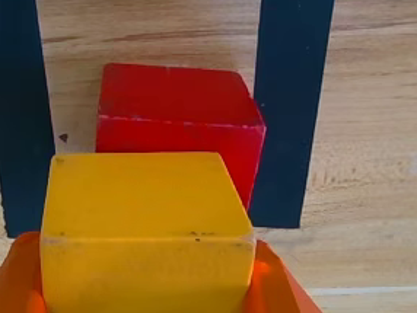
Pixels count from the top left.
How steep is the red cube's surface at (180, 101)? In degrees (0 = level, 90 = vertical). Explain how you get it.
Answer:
Normal (right, down, forward): [0.13, -0.88, -0.45]
Up: [0.11, 0.46, -0.88]
Result: 89°.
